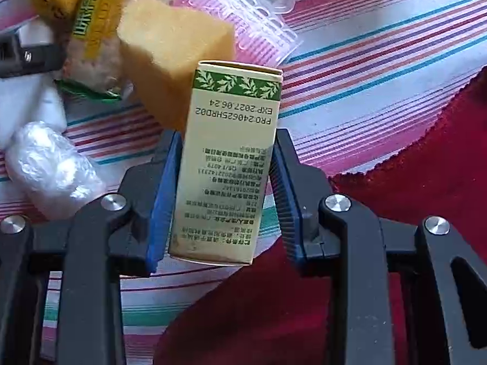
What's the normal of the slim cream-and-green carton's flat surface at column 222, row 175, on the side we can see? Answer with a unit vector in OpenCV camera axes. [-0.04, 0.13, -0.99]
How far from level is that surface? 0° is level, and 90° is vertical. 14 degrees
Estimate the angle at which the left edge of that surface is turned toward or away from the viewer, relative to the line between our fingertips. away by 6 degrees
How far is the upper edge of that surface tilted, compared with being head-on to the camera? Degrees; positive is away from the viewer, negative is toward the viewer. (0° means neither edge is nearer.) -7
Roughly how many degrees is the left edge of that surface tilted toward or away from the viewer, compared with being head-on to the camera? away by 6 degrees
